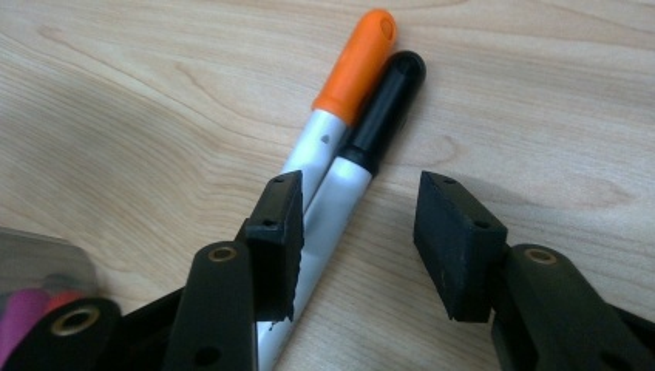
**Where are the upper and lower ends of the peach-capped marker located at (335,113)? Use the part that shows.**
(388,12) and (287,202)

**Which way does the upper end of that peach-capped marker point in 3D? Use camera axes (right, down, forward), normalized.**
[0.46, -0.88, 0.09]

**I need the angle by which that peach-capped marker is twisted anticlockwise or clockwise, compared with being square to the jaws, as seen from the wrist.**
29° clockwise

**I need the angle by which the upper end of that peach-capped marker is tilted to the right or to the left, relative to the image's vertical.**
28° right

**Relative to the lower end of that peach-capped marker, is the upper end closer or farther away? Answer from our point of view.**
farther away

